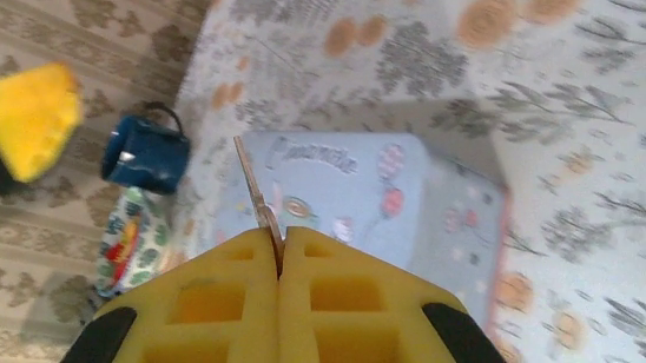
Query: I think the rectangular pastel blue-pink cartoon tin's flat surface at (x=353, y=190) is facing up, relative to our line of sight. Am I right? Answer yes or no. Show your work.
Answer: Normal (right, down, forward): [-0.74, -0.24, -0.63]
Result: yes
